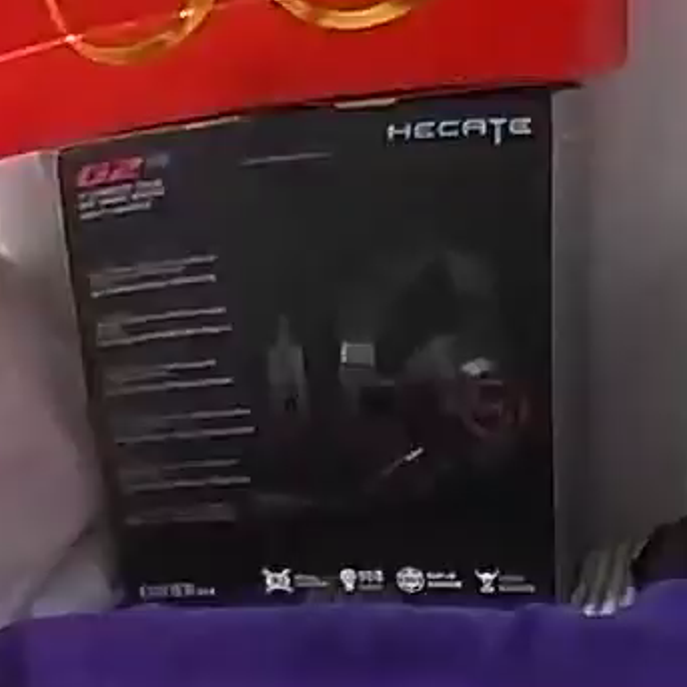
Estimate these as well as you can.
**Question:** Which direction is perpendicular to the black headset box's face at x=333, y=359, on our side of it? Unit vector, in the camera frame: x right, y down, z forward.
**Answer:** x=-0.29, y=0.25, z=-0.93

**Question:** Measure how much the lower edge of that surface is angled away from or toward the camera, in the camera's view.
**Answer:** 16 degrees away.

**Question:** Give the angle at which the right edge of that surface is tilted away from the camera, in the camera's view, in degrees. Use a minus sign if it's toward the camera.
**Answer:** -18

